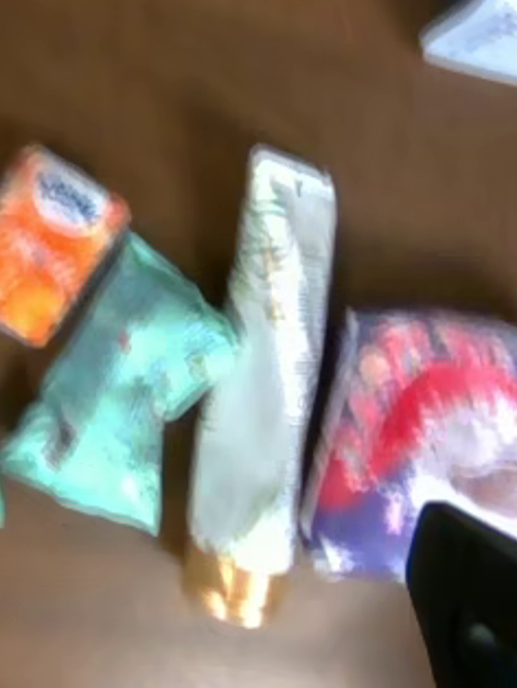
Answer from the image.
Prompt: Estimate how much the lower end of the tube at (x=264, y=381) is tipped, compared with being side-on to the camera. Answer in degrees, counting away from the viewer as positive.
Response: 12

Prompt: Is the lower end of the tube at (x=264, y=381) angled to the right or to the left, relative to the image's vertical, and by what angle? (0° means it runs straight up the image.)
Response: to the left by 9°

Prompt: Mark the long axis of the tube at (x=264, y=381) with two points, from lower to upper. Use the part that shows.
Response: (x=226, y=621) and (x=298, y=150)

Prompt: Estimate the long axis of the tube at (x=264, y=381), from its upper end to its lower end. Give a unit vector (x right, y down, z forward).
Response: [-0.15, 0.98, 0.14]

